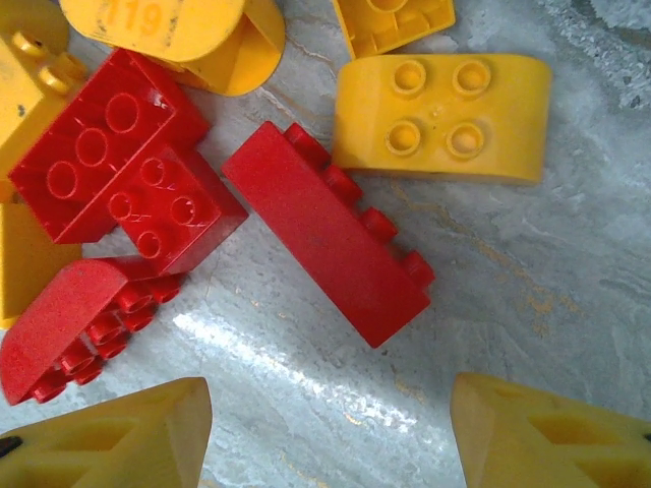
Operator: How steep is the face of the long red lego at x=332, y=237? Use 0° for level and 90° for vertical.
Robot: 0 degrees.
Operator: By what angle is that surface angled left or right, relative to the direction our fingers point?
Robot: 14 degrees left.
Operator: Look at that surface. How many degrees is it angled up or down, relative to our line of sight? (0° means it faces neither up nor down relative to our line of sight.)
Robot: 1 degree down.
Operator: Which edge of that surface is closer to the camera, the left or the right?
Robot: Right.
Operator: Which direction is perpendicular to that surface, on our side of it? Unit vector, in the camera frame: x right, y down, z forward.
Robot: (-0.23, 0.03, -0.97)
